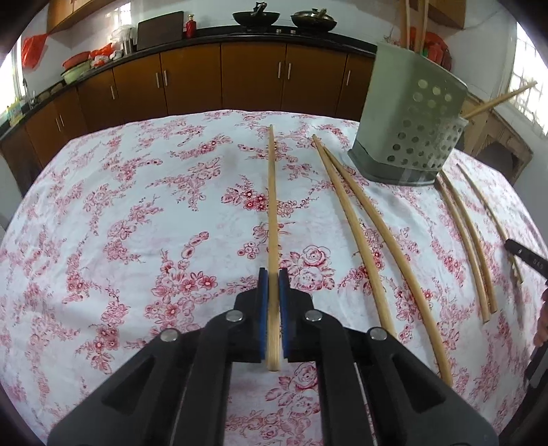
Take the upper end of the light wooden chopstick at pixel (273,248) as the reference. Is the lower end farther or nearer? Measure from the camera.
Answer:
nearer
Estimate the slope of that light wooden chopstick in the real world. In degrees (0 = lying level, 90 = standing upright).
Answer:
1°
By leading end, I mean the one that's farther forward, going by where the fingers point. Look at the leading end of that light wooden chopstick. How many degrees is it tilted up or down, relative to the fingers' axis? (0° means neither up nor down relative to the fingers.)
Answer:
35° up
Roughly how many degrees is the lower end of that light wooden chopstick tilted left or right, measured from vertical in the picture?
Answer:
1° right
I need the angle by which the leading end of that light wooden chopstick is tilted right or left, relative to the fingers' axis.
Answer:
1° left
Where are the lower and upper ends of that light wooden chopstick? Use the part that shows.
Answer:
(275,371) and (271,125)
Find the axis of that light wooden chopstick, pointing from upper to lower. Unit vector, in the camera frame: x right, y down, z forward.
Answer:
x=0.02, y=0.77, z=-0.64
